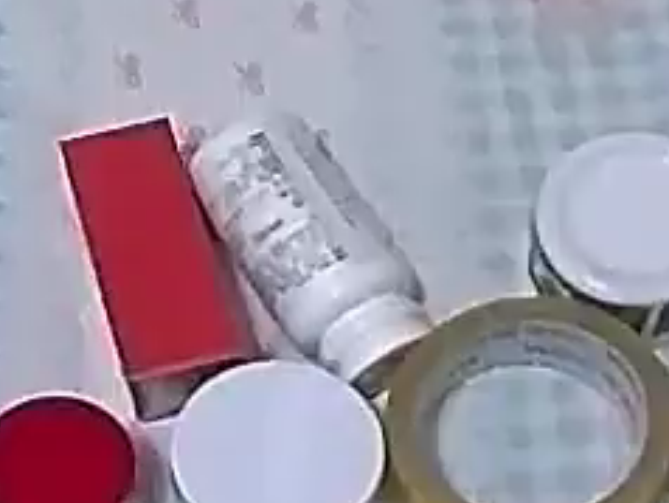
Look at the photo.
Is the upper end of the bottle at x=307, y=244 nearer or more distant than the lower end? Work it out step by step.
Ends: upper x=226, y=123; lower x=389, y=363
Axis, lower to upper (right, down, forward): [-0.52, -0.80, 0.30]
Result: more distant
